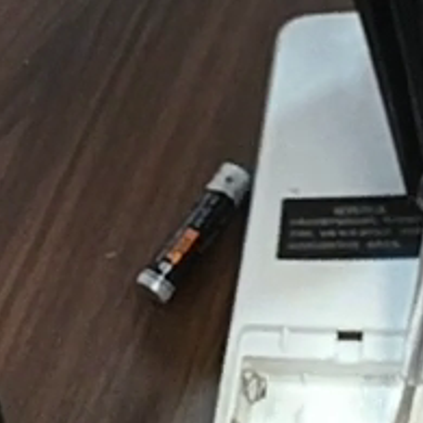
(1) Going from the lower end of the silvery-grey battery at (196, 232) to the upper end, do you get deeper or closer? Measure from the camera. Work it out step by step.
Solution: Ends: upper (245, 170); lower (147, 293)
Axis, lower to upper (right, down, forward): (0.57, -0.73, 0.37)
Result: deeper
